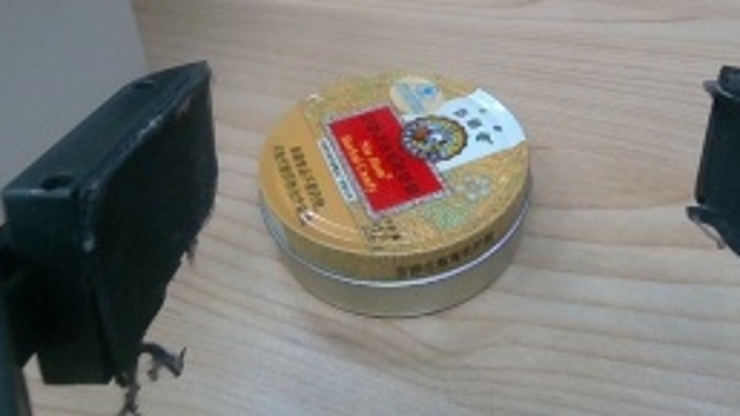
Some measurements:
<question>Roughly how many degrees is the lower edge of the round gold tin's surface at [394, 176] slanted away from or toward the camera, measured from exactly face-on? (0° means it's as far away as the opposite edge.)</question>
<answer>45° toward the camera</answer>
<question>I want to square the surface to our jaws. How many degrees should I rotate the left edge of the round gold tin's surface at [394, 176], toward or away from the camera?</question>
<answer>turn it 3° toward the camera</answer>
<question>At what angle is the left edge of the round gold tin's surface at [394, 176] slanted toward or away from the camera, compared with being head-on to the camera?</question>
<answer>4° away from the camera</answer>
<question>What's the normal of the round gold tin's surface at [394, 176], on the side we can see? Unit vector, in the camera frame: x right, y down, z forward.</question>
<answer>[-0.07, -0.68, -0.73]</answer>
